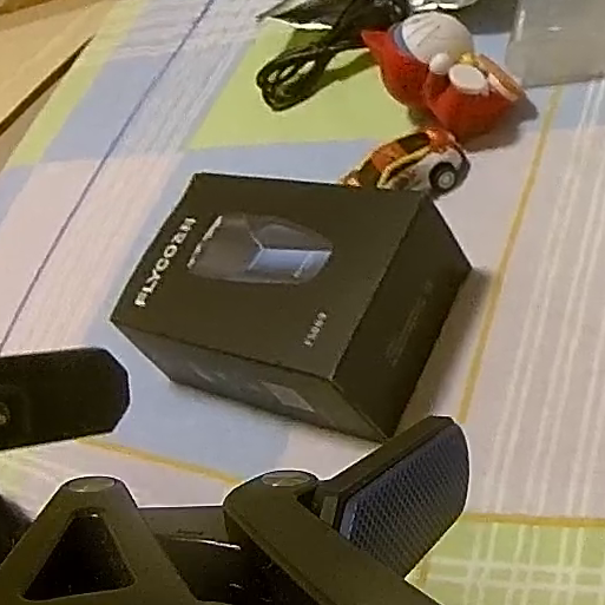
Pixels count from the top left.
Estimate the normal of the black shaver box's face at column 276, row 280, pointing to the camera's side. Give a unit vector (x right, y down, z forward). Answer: (-0.50, -0.55, -0.67)
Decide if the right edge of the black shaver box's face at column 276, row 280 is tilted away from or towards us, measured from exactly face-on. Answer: towards us
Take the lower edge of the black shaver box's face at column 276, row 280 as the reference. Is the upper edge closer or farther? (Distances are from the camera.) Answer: farther
